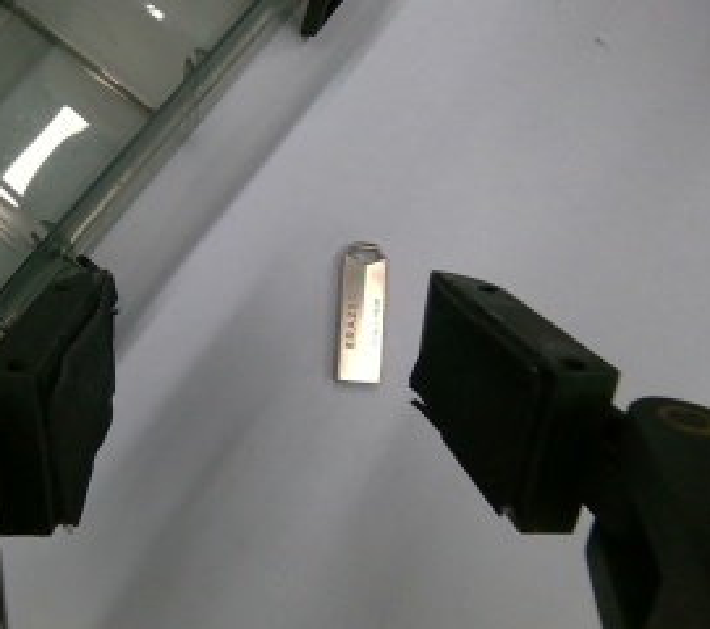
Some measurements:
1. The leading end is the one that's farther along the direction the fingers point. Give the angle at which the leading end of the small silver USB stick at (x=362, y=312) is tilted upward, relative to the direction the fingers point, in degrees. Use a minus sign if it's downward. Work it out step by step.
Ends: upper (x=365, y=242); lower (x=359, y=383)
Axis, lower to upper (right, down, forward): (0.04, -0.99, 0.14)
Fingers: (-0.20, -0.30, 0.93)
Result: 65
